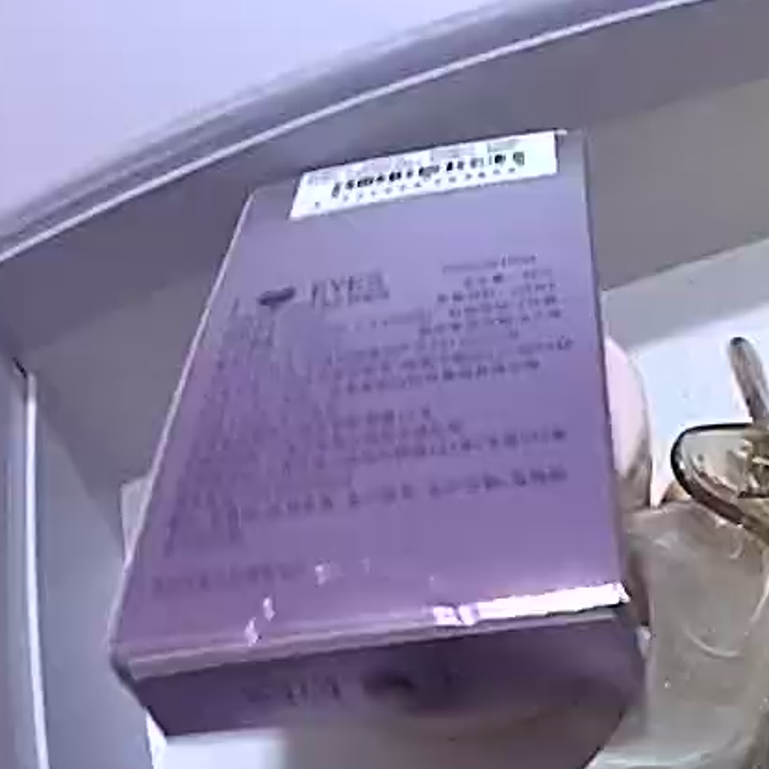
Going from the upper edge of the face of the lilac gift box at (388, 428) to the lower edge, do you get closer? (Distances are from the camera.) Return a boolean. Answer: true
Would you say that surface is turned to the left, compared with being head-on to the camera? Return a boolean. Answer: true
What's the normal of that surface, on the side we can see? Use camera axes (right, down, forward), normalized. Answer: (-0.23, -0.76, -0.61)
